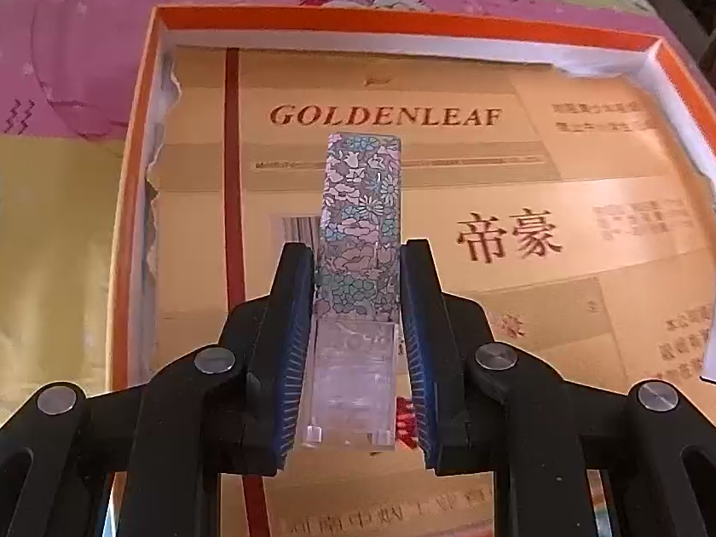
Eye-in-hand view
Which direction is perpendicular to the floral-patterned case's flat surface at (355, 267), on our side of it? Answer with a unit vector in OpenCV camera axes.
x=0.05, y=-0.27, z=-0.96
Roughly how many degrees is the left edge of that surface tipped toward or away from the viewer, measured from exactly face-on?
Toward by 3°.
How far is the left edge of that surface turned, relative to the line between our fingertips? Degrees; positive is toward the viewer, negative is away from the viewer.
2
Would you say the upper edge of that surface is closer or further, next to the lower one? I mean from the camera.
Further.
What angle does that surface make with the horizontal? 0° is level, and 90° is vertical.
13°.
